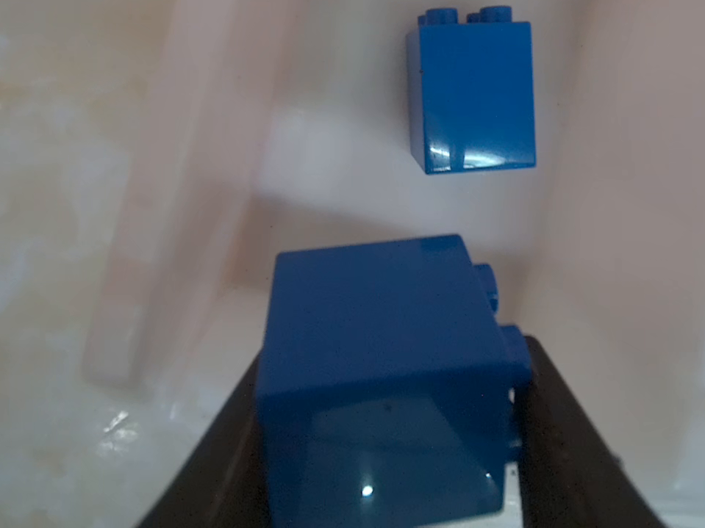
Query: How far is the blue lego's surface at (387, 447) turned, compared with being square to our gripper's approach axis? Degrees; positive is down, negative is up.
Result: -16
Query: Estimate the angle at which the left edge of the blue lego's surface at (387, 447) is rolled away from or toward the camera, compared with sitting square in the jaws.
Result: toward the camera by 6 degrees
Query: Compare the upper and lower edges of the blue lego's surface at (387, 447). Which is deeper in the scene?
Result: the lower edge
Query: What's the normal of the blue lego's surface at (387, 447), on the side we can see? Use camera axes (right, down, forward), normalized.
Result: (0.03, 0.49, -0.87)
